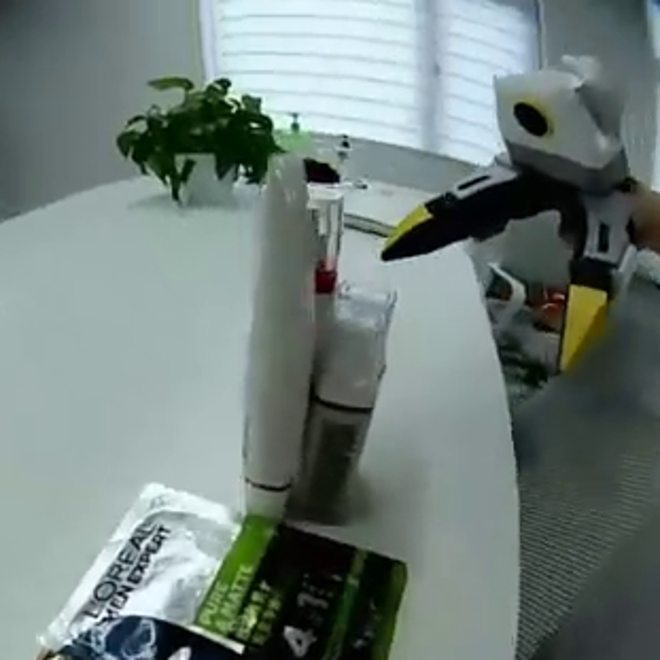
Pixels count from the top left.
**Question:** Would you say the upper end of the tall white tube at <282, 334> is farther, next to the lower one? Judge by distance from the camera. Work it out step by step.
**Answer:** Ends: upper <287, 156>; lower <266, 515>
Axis, lower to upper (right, down, forward): (0.13, -0.87, -0.47)
Result: no

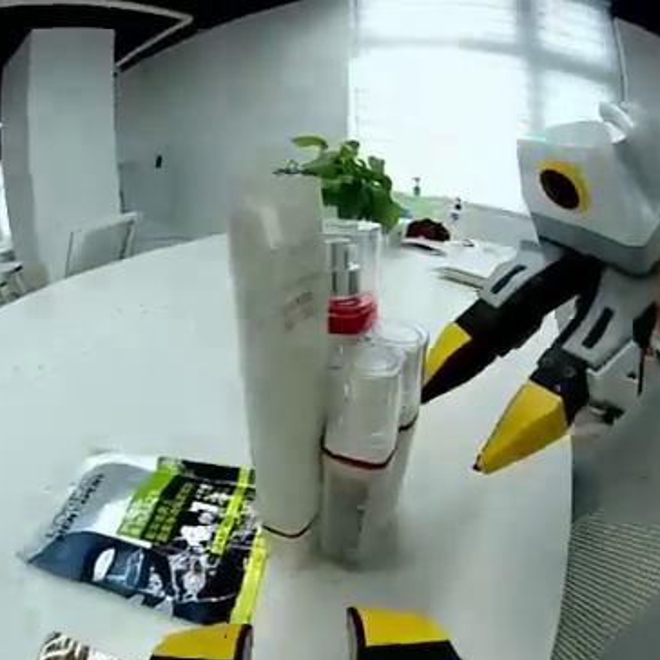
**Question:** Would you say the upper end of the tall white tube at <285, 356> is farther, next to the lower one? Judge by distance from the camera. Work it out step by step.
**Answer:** Ends: upper <278, 176>; lower <293, 537>
Axis, lower to upper (right, down, forward): (0.01, -0.95, -0.33)
Result: no

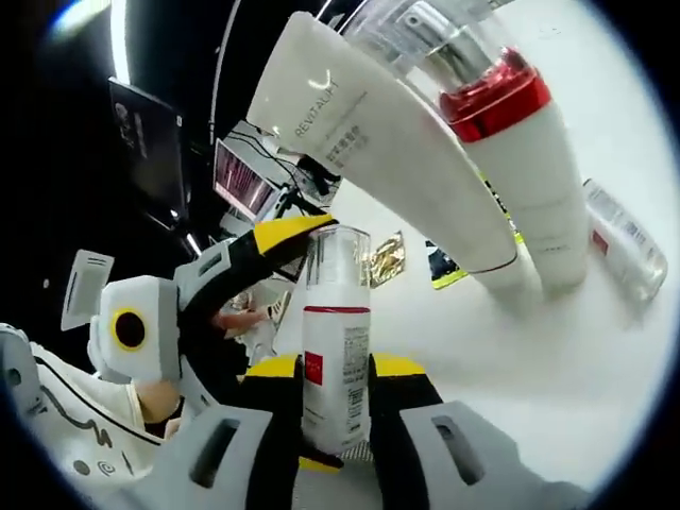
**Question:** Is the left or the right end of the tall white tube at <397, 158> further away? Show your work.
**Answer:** Ends: right <512, 288>; left <253, 64>
Axis, left to right (right, down, forward): (0.80, 0.51, 0.32)
Result: right

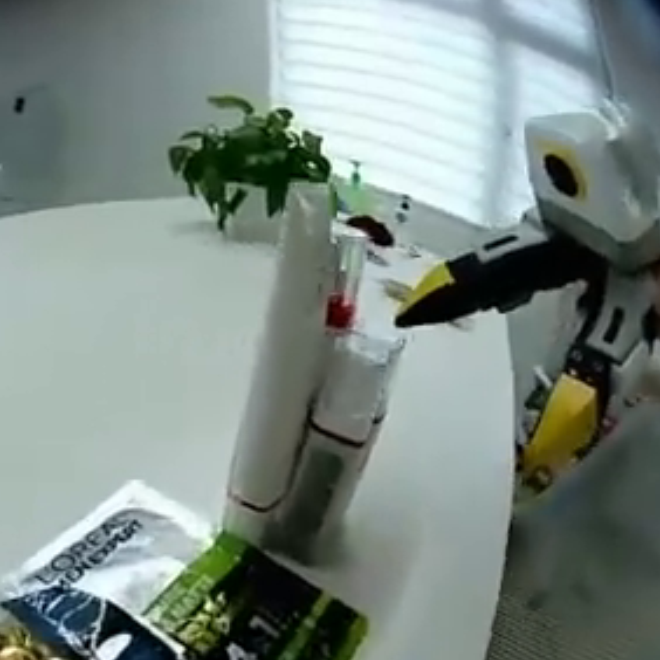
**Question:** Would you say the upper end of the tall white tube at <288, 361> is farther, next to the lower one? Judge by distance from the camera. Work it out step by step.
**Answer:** Ends: upper <317, 183>; lower <240, 538>
Axis, lower to upper (right, down, forward): (0.26, -0.92, -0.31)
Result: no

